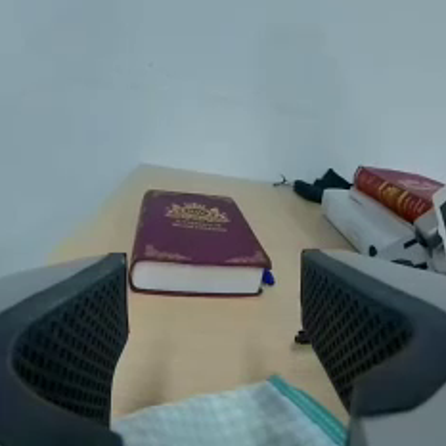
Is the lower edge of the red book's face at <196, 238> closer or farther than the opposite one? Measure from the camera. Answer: Closer
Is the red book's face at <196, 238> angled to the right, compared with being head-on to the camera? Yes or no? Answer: Yes
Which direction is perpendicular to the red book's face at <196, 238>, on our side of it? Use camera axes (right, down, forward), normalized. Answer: (0.16, -0.89, -0.42)
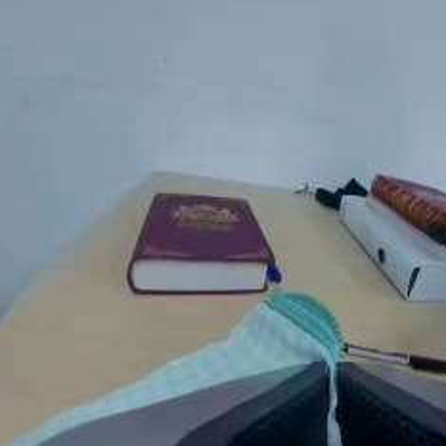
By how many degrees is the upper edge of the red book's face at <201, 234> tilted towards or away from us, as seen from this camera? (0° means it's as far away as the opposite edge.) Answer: Away by 64°
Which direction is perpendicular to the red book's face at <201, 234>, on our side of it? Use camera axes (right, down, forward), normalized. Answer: (0.10, -0.92, -0.39)
